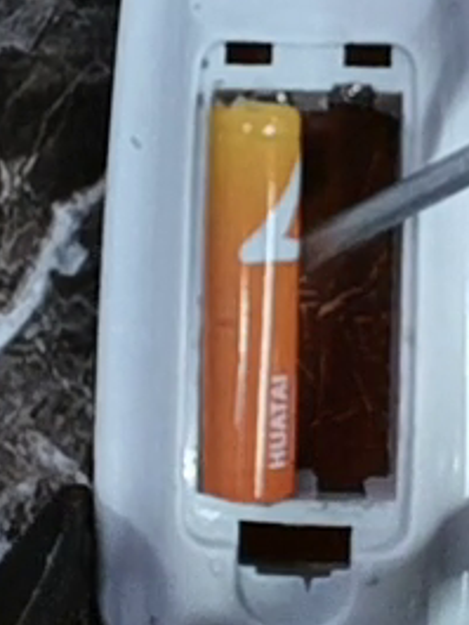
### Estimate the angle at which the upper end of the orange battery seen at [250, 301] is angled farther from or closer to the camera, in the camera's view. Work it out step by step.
Ends: upper [255, 100]; lower [245, 503]
Axis, lower to upper (right, down, forward): (0.03, -1.00, -0.09)
Result: 5 degrees closer

